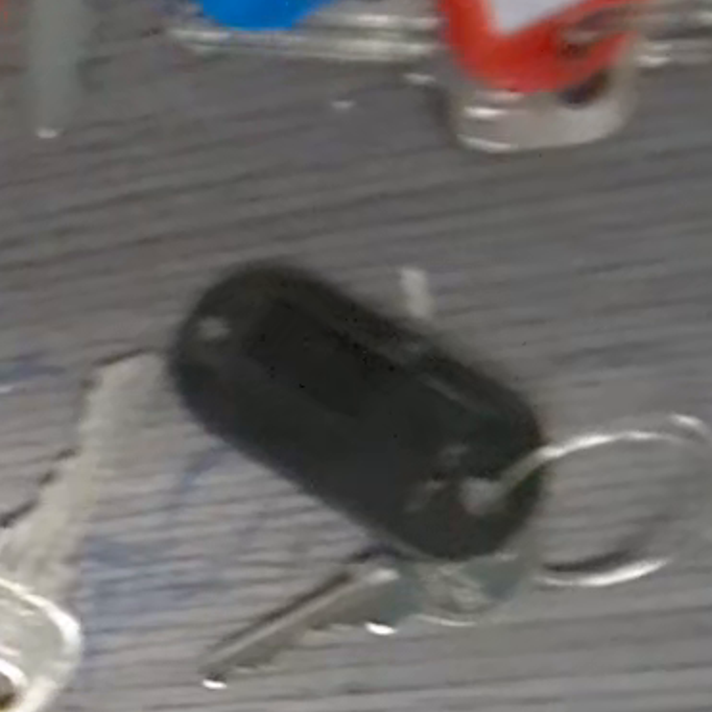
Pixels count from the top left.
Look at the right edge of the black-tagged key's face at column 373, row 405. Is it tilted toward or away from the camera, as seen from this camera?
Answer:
away
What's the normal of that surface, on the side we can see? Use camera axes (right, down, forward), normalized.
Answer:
x=0.34, y=-0.13, z=-0.93
